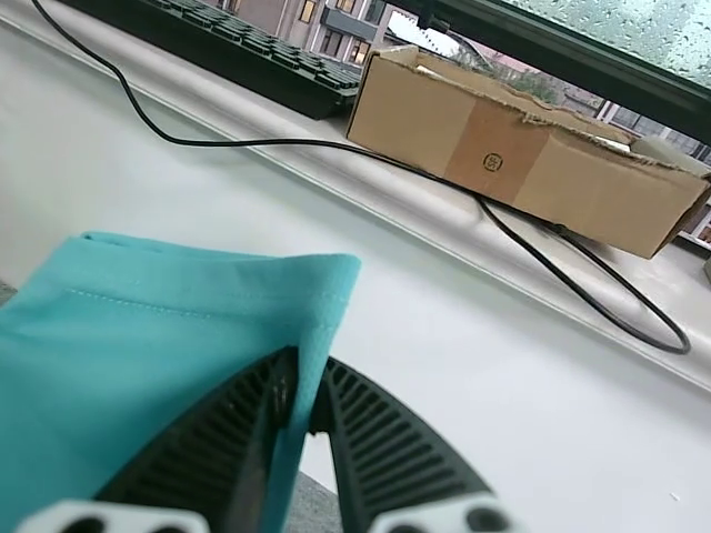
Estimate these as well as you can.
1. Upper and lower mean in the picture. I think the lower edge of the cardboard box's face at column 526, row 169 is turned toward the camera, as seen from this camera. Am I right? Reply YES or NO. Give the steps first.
Normal (right, down, forward): [-0.26, 0.40, -0.88]
Result: NO
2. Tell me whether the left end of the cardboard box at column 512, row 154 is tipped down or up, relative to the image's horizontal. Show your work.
Ends: left column 356, row 87; right column 688, row 230
Result: Up.
